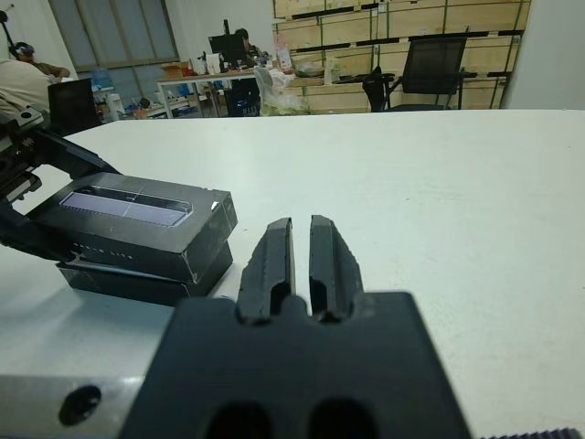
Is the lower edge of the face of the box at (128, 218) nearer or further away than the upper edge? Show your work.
Normal (right, down, forward): [-0.07, -0.69, -0.72]
Result: nearer
